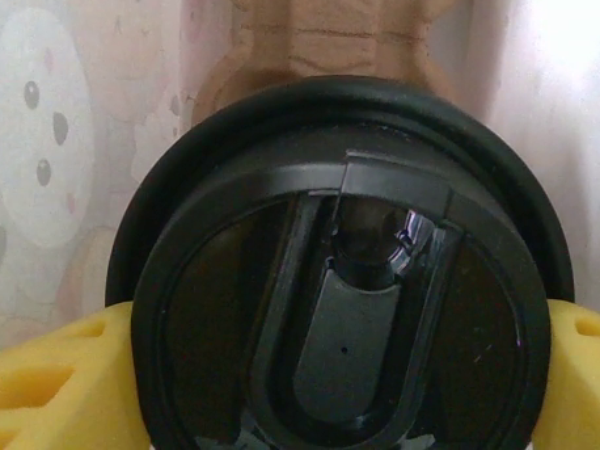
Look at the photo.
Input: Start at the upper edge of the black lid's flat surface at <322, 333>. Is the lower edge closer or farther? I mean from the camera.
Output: Farther
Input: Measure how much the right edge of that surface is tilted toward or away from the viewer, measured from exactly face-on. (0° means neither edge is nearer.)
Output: Toward by 1°
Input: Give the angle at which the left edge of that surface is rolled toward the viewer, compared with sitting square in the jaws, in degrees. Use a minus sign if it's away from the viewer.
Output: 0
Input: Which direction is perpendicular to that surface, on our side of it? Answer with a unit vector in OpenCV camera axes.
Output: (-0.06, 0.35, -0.94)
